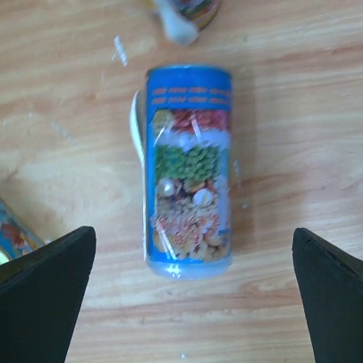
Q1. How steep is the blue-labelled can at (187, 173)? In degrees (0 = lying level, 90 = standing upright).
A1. 1 deg.

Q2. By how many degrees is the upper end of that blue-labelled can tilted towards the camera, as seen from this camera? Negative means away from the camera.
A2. 2

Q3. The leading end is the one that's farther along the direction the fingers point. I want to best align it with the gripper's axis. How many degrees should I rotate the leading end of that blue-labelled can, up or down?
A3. Turn it down by 45 deg.

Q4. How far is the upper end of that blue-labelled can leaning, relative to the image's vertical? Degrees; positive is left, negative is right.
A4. 1

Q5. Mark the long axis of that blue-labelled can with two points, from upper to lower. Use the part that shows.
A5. (185, 64) and (188, 278)

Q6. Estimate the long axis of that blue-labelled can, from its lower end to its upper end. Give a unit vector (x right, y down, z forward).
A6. x=-0.01, y=-1.00, z=-0.06

